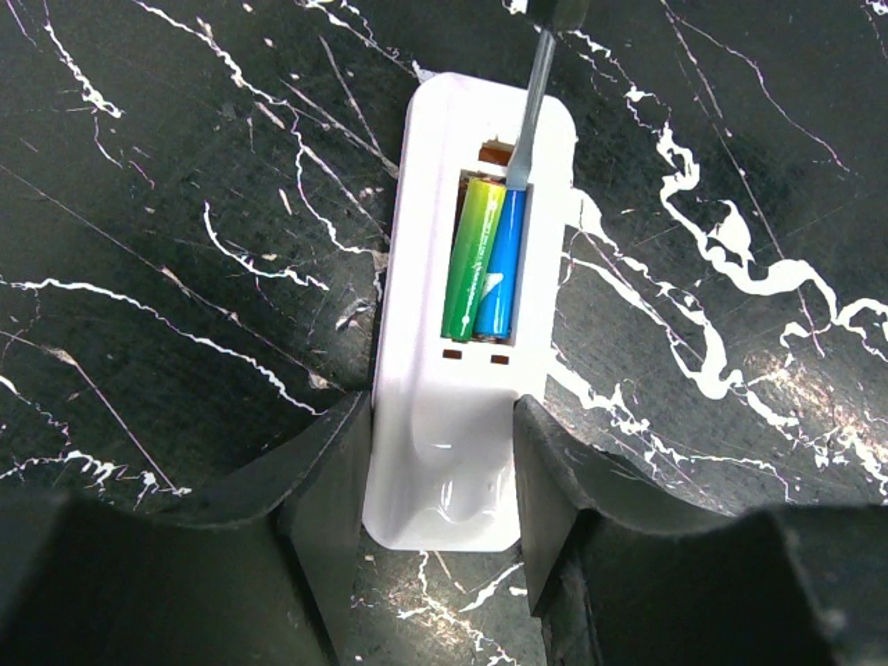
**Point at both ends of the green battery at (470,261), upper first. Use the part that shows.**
(488,180) and (454,339)

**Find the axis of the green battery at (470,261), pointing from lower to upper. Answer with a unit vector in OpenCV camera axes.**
[0.21, -0.97, -0.09]

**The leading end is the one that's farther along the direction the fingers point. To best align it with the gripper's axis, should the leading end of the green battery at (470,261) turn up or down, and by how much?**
Turn it 47 deg down.

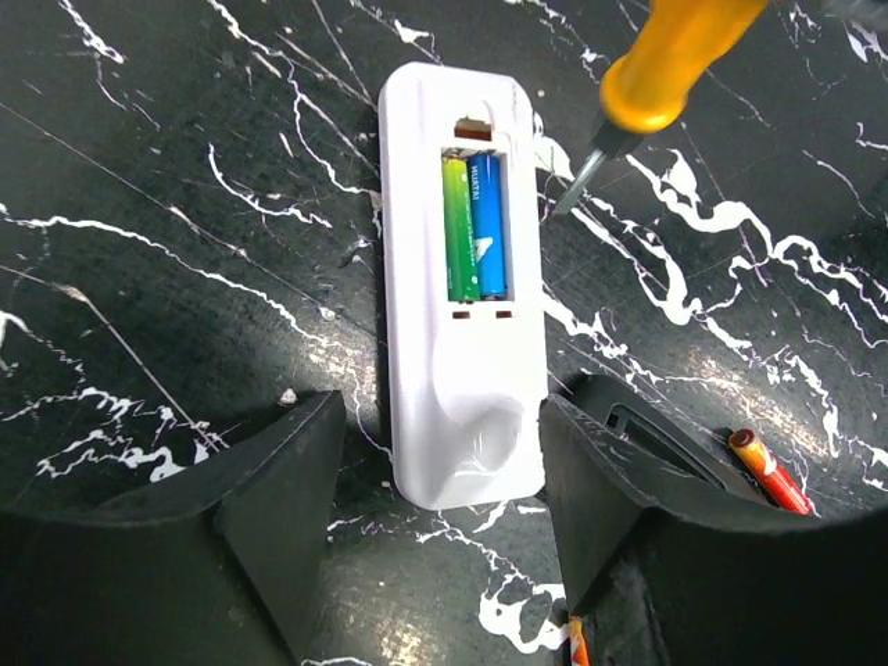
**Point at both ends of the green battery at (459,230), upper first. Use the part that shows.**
(453,156) and (464,301)

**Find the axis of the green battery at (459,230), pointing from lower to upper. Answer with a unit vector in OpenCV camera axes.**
[-0.07, -0.99, 0.07]

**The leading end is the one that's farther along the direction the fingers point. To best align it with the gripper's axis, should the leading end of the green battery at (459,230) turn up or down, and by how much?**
Turn it 37 deg down.

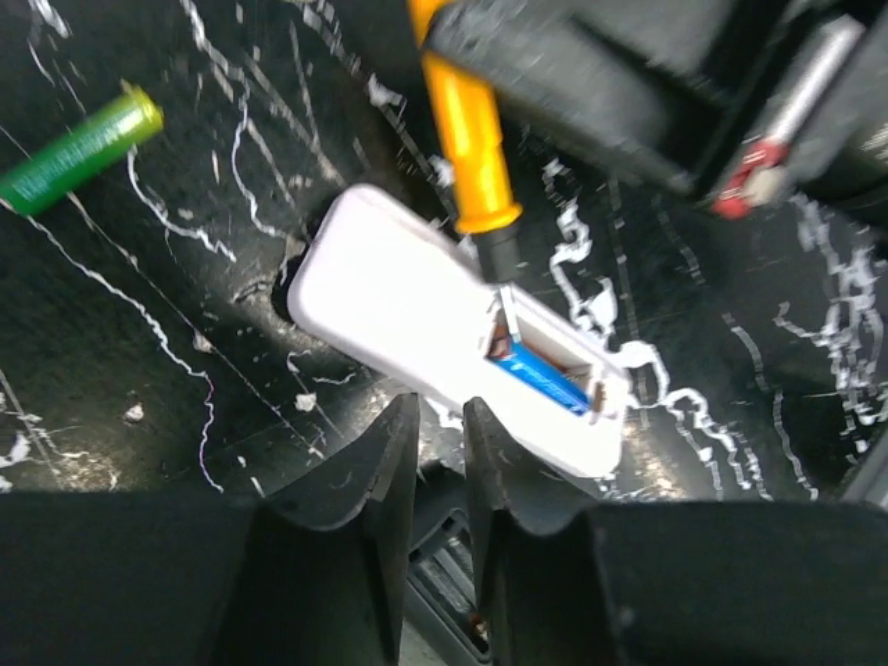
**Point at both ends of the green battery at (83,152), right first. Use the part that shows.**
(153,102) and (7,205)

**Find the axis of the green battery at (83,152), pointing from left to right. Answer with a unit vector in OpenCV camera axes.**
[0.70, -0.68, 0.23]

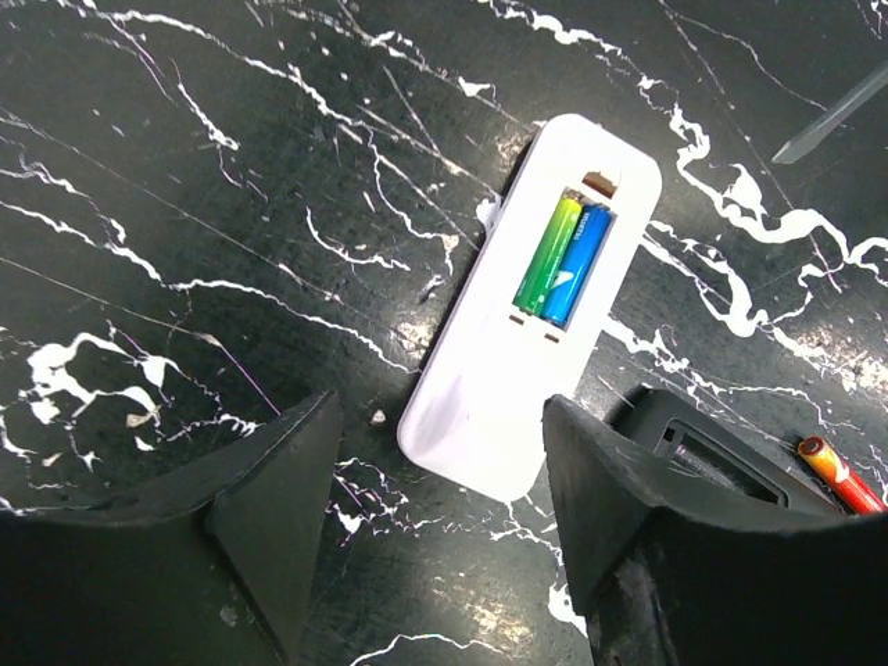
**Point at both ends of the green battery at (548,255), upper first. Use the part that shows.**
(573,197) and (524,311)

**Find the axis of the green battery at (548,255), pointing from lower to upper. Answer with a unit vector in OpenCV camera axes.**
[0.41, -0.90, 0.14]

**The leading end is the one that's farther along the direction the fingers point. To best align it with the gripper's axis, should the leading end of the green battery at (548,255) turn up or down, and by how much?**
Turn it 32 deg down.

